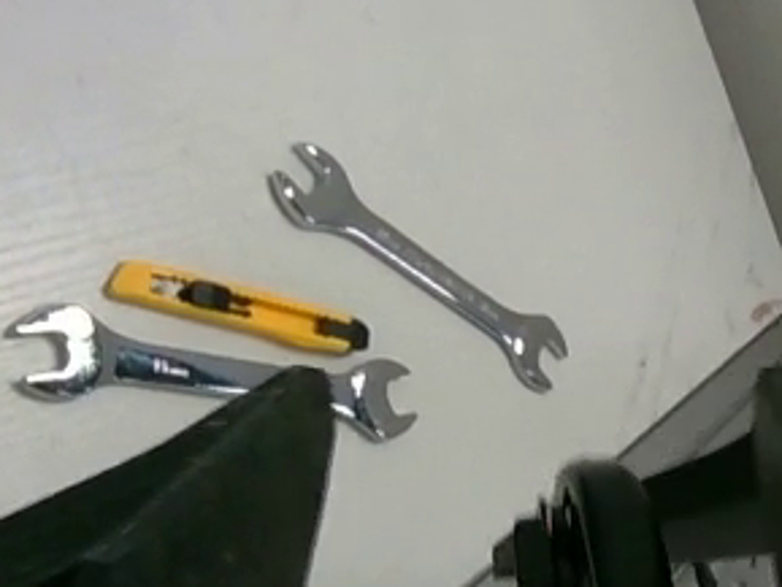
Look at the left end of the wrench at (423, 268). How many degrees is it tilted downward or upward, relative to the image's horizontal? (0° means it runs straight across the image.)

Upward by 35°

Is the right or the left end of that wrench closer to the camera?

The left end

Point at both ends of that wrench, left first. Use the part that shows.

(278, 165) and (564, 368)

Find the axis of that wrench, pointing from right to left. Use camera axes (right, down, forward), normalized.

x=-0.70, y=-0.48, z=-0.52

